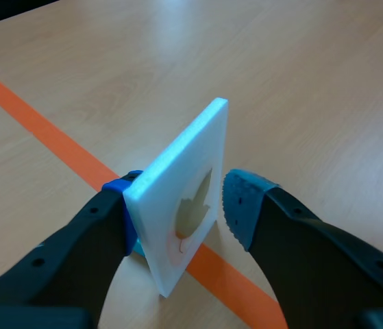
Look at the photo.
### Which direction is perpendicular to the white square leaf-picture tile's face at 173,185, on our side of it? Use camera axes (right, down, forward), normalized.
(0.85, 0.30, -0.43)

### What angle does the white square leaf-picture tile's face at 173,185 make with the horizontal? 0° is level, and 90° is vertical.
81°

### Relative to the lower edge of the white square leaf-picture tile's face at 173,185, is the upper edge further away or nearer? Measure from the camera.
nearer

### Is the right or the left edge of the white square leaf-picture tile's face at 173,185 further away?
right

